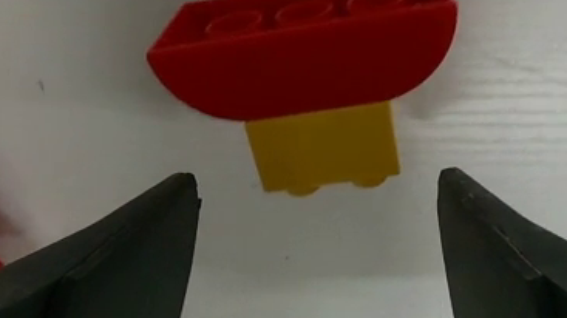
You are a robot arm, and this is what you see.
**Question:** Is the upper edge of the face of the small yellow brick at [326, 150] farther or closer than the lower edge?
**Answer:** Closer.

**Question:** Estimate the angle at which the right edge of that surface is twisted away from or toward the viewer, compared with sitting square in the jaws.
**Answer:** 0 deg.

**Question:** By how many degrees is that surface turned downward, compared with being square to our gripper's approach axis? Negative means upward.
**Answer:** -20

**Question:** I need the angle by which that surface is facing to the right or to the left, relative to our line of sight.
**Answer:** Left by 1 deg.

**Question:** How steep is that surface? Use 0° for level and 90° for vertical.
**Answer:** 1 deg.

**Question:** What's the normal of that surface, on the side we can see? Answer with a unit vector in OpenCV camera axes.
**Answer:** [-0.07, 0.57, -0.82]

